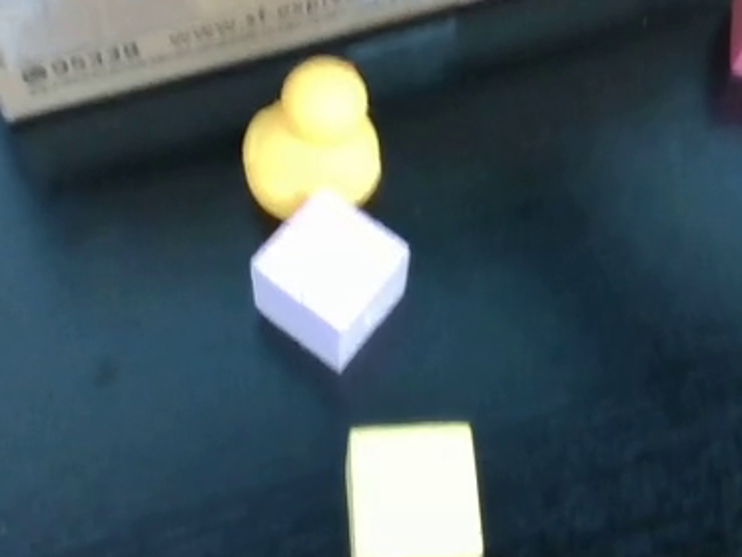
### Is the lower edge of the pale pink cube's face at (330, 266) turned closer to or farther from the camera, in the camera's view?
closer

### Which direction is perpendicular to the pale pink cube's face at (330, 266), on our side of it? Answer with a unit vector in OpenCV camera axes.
[0.02, -0.42, -0.91]

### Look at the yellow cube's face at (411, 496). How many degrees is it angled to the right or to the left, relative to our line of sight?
2° right

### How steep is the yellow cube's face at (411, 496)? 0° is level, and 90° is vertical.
6°

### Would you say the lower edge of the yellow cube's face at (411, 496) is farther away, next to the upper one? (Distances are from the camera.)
no

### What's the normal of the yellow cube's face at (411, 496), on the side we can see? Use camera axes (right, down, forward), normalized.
[0.01, -0.34, -0.94]

